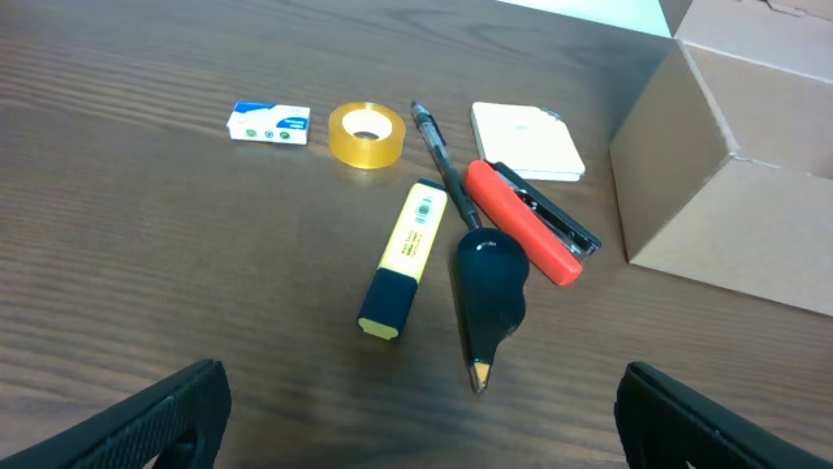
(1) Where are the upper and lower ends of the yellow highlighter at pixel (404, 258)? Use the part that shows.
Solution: (432, 182) and (377, 336)
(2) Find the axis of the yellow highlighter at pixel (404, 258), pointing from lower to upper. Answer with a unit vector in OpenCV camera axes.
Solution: [0.26, -0.73, 0.64]
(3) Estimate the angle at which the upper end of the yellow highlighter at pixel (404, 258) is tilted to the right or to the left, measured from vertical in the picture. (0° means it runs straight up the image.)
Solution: 20° right.
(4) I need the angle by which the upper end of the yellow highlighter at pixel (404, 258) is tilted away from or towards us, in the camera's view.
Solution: 38° away.
